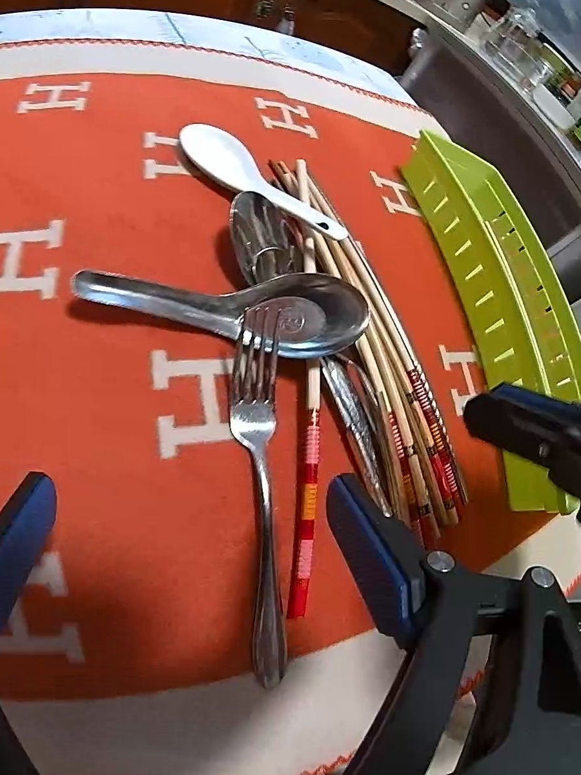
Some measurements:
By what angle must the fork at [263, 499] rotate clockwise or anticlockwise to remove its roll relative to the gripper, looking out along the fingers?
turn it clockwise by 4 degrees
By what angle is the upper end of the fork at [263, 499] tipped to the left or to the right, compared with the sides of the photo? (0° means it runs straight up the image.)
to the left by 4 degrees
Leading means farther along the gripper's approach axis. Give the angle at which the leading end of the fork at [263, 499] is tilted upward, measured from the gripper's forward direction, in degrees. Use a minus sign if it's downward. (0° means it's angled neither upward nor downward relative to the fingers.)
56
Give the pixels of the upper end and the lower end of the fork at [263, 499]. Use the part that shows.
[244, 308] and [270, 688]
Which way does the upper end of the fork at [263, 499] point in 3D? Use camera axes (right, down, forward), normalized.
(-0.12, -0.96, 0.26)
